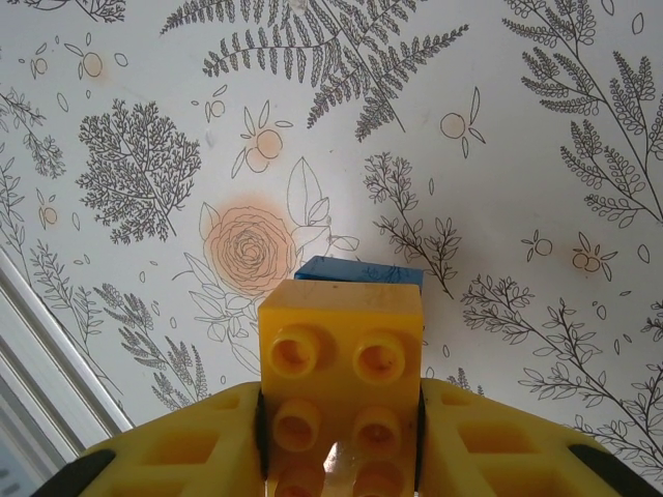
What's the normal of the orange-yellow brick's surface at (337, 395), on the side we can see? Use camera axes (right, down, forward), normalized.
(-0.12, 0.13, -0.98)

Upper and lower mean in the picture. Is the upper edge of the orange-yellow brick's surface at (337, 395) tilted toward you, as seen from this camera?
yes

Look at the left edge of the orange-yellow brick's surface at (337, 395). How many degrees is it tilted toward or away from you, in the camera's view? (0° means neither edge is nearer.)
away by 7 degrees

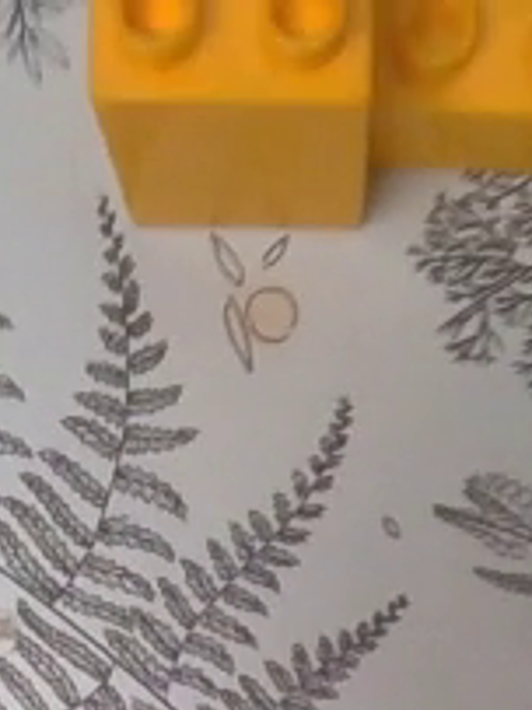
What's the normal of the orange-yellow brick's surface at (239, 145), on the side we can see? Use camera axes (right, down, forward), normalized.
(-0.01, 0.96, -0.28)

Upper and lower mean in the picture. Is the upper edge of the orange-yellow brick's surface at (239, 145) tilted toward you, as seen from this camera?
yes

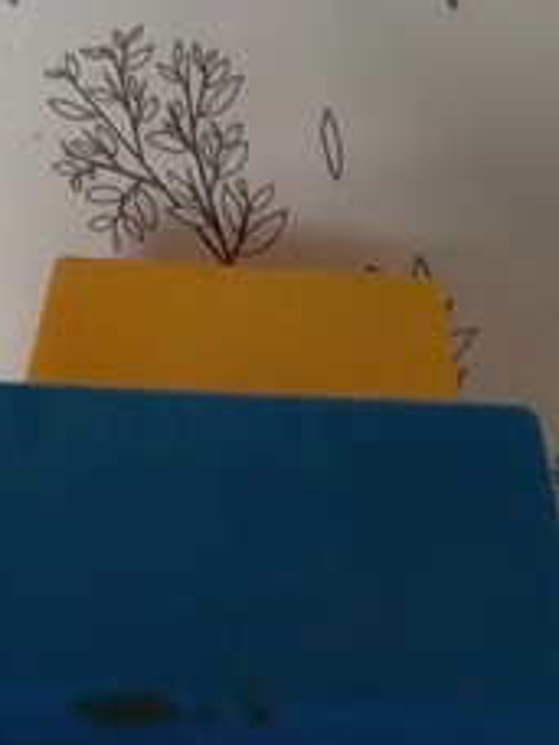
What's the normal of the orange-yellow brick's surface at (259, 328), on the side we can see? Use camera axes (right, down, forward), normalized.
(0.05, -0.82, -0.57)

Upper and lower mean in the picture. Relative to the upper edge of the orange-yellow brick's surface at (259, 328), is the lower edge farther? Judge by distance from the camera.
no

